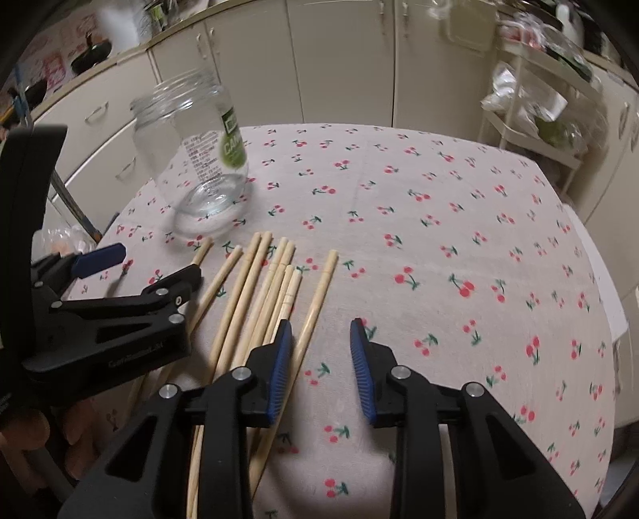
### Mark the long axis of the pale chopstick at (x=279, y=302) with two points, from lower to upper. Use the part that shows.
(x=267, y=340) and (x=291, y=265)

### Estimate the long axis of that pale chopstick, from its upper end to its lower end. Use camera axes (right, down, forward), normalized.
(-0.20, 0.78, -0.59)

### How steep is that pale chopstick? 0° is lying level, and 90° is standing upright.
3 degrees

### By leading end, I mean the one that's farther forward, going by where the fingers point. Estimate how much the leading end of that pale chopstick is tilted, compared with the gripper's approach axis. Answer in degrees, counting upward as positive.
40

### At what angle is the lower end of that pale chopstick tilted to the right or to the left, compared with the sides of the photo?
left by 18 degrees

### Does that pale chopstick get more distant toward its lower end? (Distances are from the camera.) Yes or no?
no

